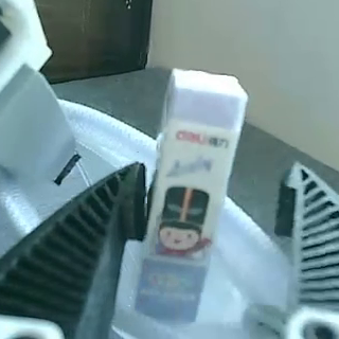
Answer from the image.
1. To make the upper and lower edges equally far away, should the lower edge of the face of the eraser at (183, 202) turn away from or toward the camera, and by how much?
Turn it toward the camera by 29 degrees
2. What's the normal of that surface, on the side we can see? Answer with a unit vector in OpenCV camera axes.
[-0.04, 0.43, -0.90]
